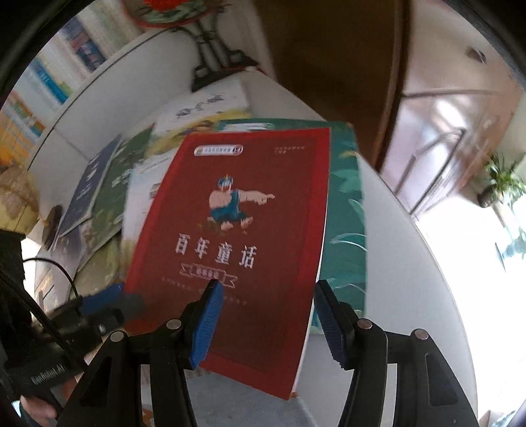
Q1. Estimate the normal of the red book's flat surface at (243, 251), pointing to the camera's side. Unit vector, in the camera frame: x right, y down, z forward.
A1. [-0.19, -0.45, -0.87]

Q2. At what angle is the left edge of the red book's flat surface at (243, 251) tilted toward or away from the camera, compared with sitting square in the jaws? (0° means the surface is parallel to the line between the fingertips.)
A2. 11° away from the camera

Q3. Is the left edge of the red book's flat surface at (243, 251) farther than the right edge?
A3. yes

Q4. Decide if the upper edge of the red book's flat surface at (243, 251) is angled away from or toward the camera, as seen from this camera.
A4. away from the camera

